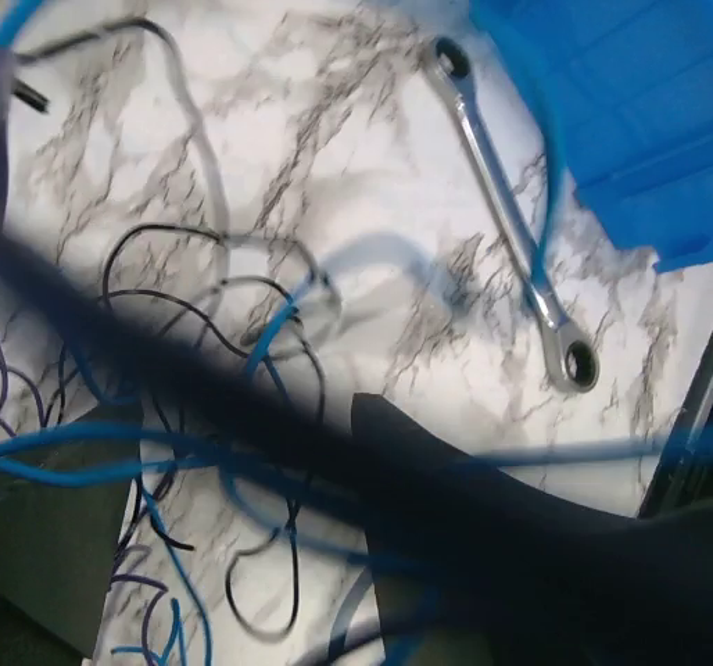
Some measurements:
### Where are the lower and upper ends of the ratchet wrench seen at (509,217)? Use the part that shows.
(581,393) and (434,39)

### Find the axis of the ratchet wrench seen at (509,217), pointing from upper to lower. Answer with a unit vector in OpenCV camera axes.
[0.39, 0.92, 0.09]

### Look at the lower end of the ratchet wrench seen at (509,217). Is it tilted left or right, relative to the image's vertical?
Right

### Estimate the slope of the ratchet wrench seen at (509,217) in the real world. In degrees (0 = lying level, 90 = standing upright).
1°

